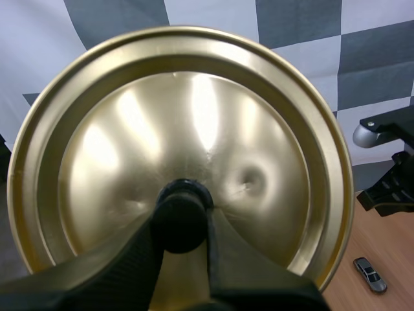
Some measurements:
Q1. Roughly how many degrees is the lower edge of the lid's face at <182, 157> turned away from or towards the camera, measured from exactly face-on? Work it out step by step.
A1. Normal (right, down, forward): x=-0.03, y=0.05, z=-1.00
Result: 3 degrees away

